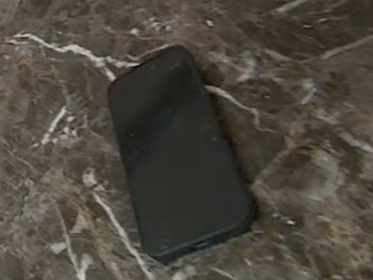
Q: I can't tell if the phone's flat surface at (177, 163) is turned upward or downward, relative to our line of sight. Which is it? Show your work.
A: Normal (right, down, forward): [-0.47, -0.48, -0.74]
Result: upward
